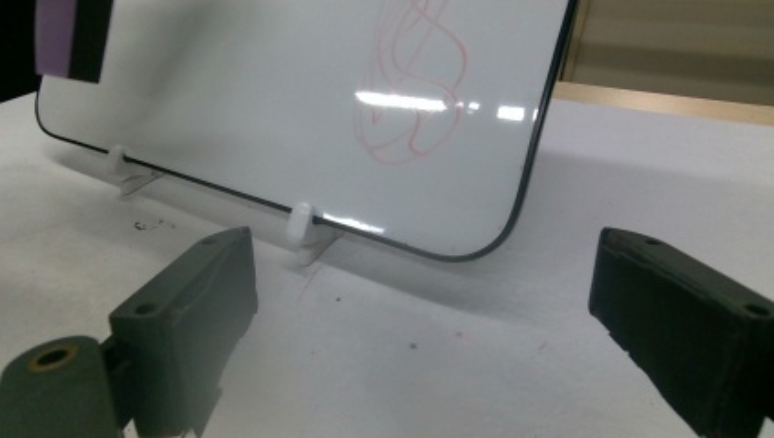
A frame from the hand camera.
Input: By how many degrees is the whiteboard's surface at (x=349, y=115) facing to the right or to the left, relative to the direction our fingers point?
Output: left by 25 degrees
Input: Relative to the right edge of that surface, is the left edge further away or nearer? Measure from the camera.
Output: further away
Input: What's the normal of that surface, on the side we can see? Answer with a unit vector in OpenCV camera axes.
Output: (-0.38, -0.06, -0.92)
